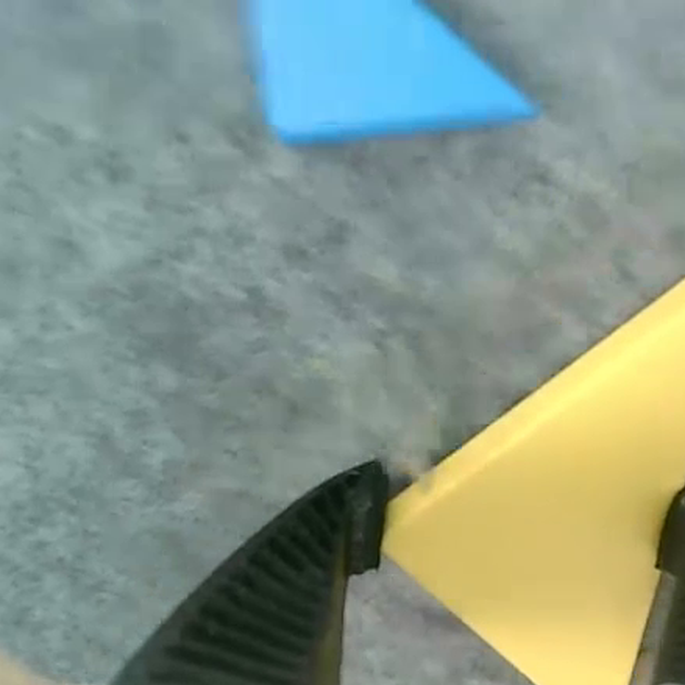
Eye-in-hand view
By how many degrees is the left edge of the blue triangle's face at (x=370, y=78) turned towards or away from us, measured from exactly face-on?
Away by 4°

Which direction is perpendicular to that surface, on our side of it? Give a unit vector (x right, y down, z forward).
(-0.10, 0.38, -0.92)

